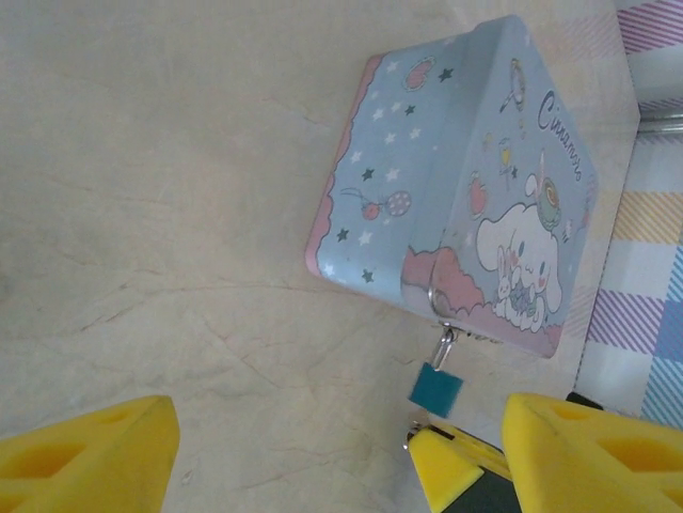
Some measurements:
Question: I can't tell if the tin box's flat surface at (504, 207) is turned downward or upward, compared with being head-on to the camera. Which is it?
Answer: Down

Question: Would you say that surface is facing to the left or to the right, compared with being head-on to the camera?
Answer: Right

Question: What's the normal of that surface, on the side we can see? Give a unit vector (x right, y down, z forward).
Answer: x=0.69, y=0.14, z=-0.71

